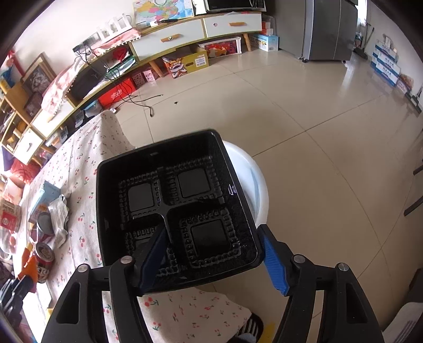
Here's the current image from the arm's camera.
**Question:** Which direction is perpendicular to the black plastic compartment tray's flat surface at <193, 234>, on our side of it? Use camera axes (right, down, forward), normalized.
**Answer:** (0.04, -0.47, -0.88)

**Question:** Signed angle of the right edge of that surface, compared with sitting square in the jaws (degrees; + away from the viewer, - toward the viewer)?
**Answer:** 2

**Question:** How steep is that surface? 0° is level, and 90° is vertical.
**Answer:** 11°.

